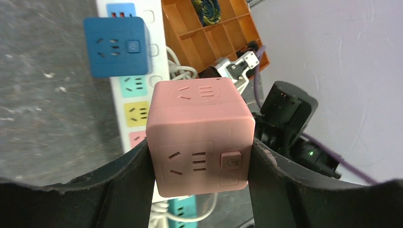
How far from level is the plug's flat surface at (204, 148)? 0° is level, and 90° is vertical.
50°
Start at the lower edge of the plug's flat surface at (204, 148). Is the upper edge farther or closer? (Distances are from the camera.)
Closer
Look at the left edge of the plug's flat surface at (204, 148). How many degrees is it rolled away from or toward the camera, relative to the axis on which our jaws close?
Toward by 6°
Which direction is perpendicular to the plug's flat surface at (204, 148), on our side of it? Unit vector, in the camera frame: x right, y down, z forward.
x=0.09, y=0.44, z=-0.89
